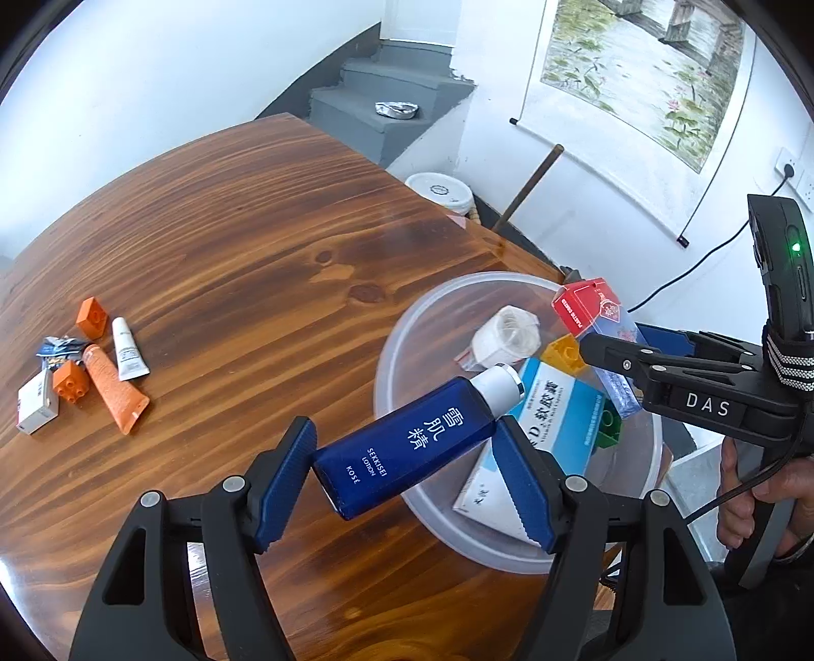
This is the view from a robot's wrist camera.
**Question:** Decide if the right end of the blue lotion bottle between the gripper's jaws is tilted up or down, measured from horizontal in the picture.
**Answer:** Up.

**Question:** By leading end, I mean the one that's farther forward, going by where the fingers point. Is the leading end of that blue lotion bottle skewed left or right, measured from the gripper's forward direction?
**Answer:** Right.

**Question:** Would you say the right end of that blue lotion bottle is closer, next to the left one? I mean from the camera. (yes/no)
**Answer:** No.

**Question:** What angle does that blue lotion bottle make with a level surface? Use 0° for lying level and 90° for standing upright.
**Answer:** 3°.

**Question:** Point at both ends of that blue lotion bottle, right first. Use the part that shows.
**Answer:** [518, 375] and [325, 492]

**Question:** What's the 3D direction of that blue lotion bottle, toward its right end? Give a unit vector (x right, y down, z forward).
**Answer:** [0.84, -0.42, 0.34]

